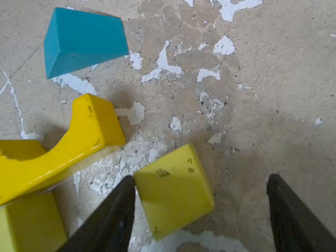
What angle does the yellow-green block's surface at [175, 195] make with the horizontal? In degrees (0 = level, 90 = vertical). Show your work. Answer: Normal (right, down, forward): (-0.20, 0.03, -0.98)
Up: (-0.18, -0.07, -0.98)
Result: 6 deg
